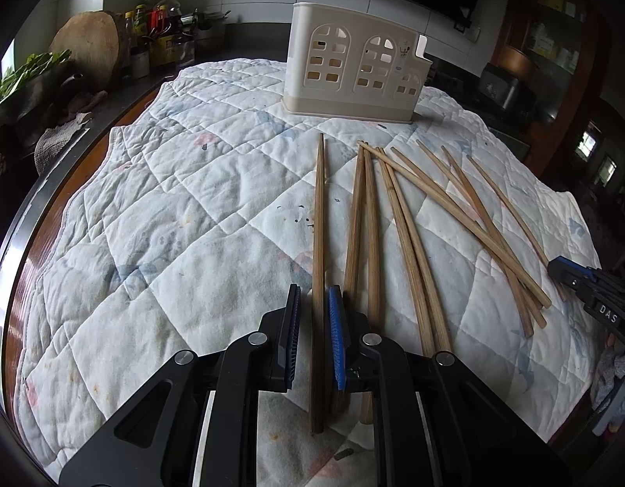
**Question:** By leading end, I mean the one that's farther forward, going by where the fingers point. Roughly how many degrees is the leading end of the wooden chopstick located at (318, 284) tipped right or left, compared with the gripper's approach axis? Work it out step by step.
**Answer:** Ends: upper (320, 133); lower (316, 433)
Axis, lower to upper (right, down, forward): (0.03, -0.81, 0.58)
Fingers: (0.00, -0.31, 0.95)
Result: 2 deg right

